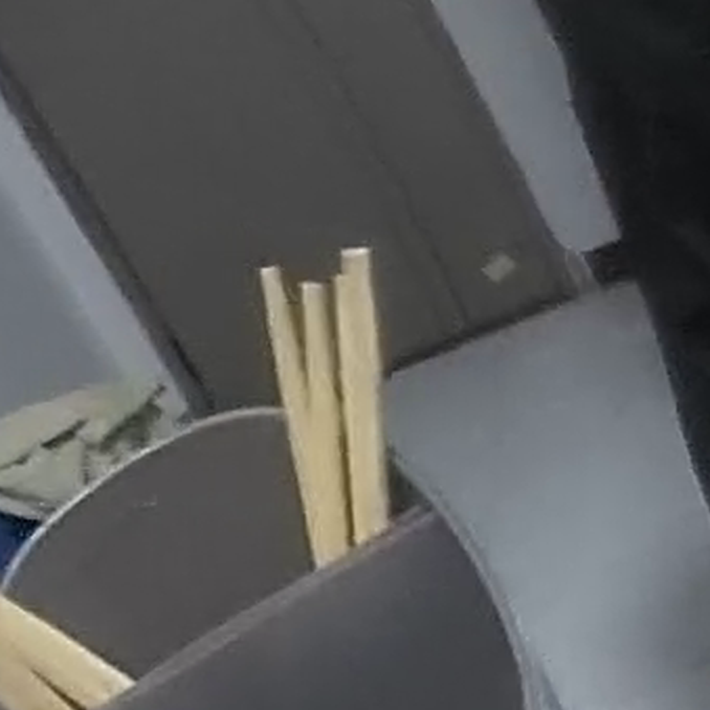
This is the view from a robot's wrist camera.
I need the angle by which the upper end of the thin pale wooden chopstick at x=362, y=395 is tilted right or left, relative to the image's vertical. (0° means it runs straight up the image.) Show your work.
Ends: upper x=352, y=248; lower x=370, y=542
Result: 3 degrees left

